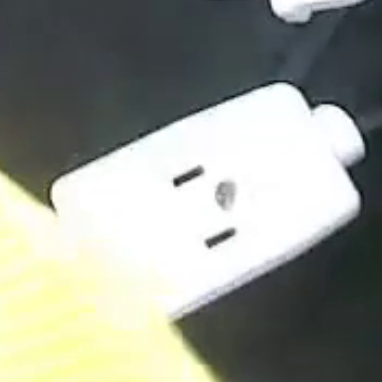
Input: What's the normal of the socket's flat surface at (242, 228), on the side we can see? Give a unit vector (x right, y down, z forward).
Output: x=0.18, y=-0.14, z=-0.97
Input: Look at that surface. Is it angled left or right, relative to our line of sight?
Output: right
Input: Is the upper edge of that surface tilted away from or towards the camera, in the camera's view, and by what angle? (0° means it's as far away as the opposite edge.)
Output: away from the camera by 6 degrees
